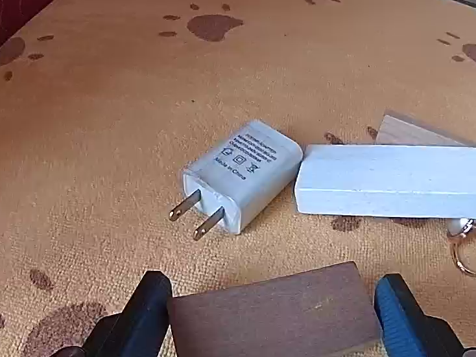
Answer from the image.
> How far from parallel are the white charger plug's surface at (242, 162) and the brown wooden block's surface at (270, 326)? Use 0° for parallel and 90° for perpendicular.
8°
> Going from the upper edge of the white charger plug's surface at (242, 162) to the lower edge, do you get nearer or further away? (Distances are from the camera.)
nearer
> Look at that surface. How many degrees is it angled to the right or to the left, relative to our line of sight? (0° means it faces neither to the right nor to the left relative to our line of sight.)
6° right
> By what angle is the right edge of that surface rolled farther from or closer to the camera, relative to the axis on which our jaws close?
6° farther
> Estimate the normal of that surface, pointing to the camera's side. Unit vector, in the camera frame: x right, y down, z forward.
x=0.06, y=-0.65, z=-0.76
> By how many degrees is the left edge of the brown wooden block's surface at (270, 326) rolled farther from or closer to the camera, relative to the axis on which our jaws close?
5° closer
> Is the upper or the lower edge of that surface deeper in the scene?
upper
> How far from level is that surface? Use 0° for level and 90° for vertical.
8°
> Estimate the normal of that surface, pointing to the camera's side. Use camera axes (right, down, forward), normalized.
x=0.02, y=-0.54, z=-0.84
